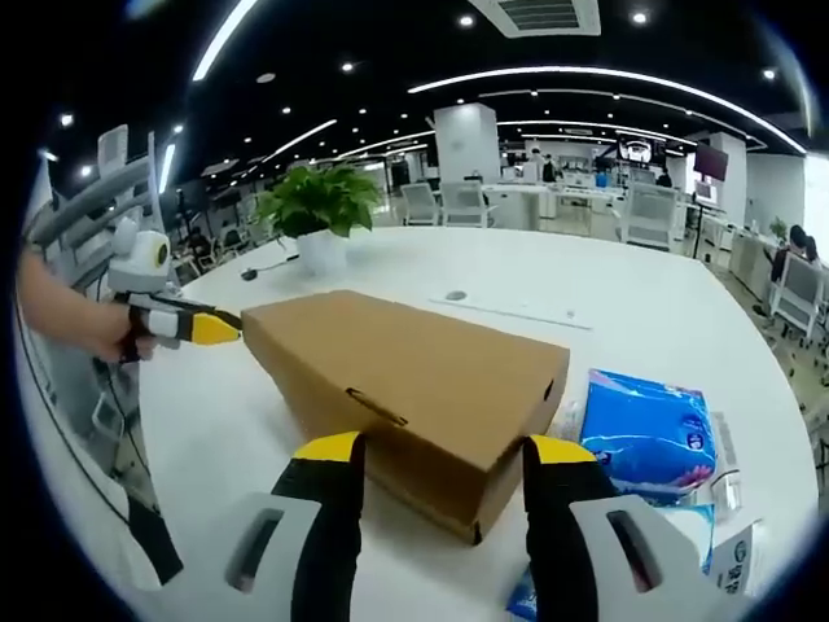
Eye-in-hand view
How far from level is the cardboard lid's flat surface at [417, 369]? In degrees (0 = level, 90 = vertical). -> 13 deg
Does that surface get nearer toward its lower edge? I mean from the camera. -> yes
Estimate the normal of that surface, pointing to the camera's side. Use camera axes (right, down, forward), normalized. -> x=-0.01, y=-0.95, z=-0.31
